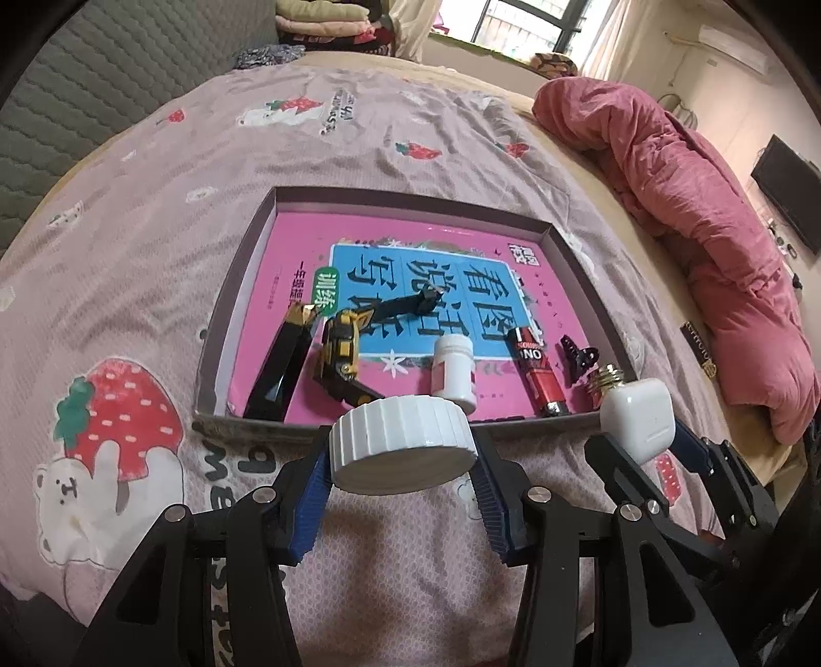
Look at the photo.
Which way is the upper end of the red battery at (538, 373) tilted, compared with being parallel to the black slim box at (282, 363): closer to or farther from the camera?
closer to the camera
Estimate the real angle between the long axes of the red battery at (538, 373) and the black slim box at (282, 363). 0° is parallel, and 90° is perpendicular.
24°
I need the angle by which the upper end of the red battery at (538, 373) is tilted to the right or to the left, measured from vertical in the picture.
26° to the left
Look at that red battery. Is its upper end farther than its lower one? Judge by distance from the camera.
yep
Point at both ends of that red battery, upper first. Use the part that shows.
(515, 328) and (559, 419)
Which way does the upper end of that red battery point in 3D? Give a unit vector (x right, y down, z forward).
x=-0.26, y=-0.79, z=0.56
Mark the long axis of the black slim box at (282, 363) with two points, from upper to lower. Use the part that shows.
(307, 302) and (260, 424)
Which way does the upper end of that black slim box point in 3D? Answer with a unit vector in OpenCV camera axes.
x=0.15, y=-0.80, z=0.58
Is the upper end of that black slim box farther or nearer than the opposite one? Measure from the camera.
farther
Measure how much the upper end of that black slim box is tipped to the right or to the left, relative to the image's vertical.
21° to the right
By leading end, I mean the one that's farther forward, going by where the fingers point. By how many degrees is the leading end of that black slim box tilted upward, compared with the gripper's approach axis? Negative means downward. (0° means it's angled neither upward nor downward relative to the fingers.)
42
